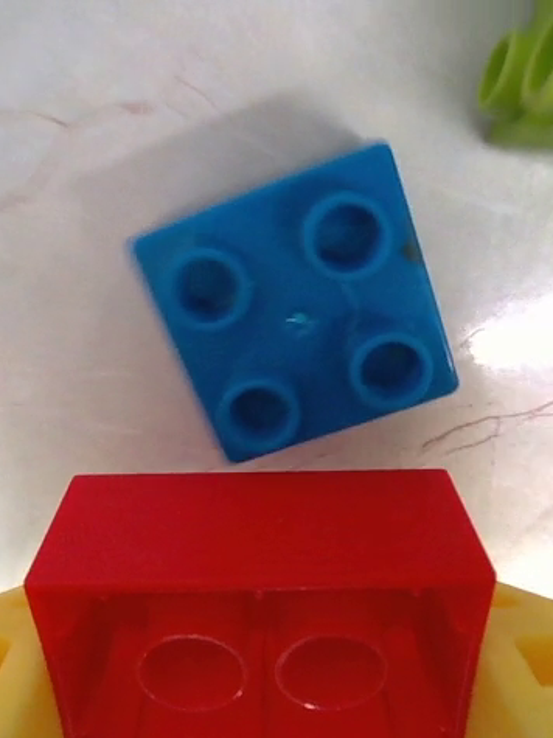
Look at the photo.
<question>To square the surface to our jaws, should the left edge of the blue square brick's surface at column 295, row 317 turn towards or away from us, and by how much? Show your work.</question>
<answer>Normal (right, down, forward): (-0.02, 0.25, -0.97)
Line between the fingertips: (1.00, -0.01, 0.03)
Result: turn it 3 degrees towards us</answer>
